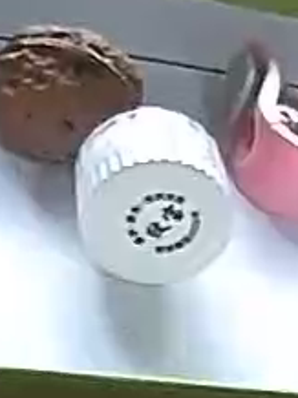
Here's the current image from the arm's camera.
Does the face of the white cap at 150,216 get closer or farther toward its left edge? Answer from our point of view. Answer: closer
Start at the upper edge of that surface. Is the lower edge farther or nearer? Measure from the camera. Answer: farther
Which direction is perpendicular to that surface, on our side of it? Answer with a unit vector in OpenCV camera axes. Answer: (0.14, 0.50, -0.86)
